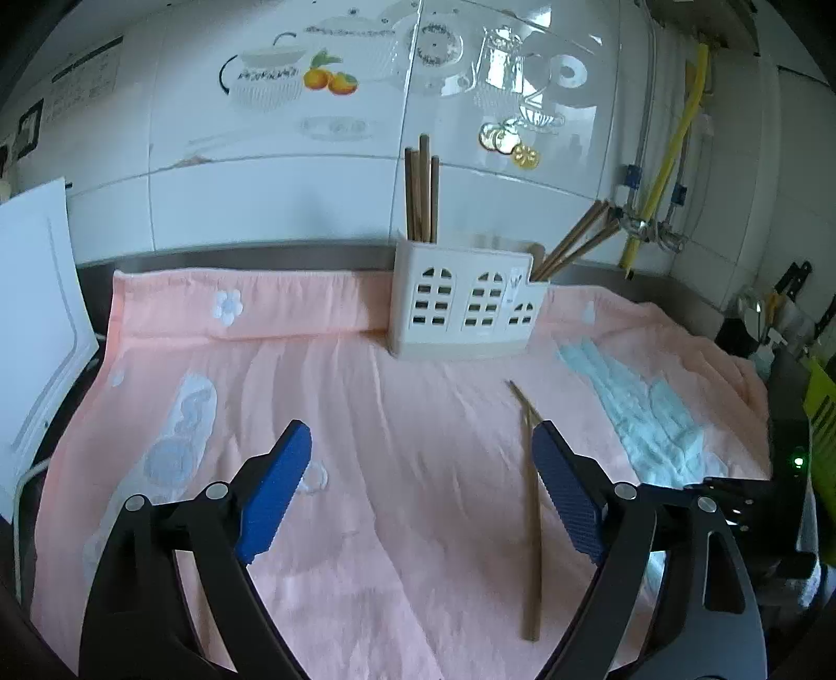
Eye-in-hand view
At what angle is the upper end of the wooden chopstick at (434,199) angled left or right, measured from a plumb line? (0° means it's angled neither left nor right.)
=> Left by 7 degrees
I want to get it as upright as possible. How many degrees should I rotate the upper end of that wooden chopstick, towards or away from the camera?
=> Turn it away from the camera by 21 degrees
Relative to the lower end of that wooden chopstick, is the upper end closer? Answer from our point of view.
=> Yep
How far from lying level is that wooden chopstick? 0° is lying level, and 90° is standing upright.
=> 68 degrees
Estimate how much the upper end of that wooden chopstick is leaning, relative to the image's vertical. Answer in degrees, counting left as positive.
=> -1
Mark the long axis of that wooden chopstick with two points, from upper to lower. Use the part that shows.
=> (435,156) and (433,243)
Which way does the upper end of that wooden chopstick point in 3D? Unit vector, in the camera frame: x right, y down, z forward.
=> x=-0.02, y=-0.61, z=-0.80
